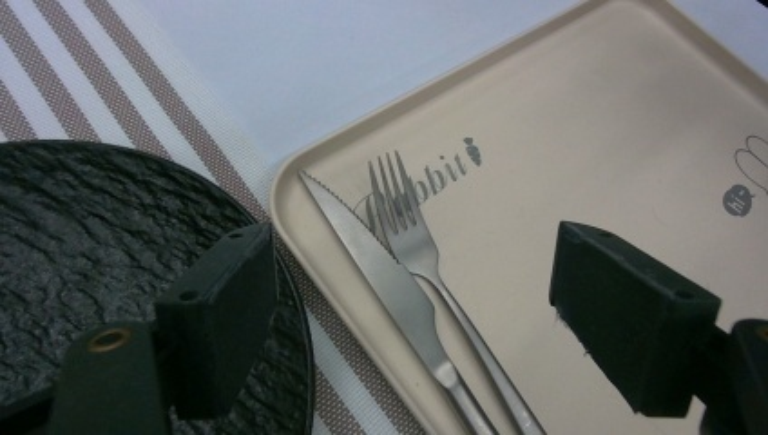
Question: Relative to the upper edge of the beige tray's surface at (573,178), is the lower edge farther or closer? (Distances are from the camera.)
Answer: closer

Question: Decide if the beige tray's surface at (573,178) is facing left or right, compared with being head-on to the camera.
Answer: right

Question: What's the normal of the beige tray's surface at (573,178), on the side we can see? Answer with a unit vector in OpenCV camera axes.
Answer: [0.20, -0.40, -0.89]

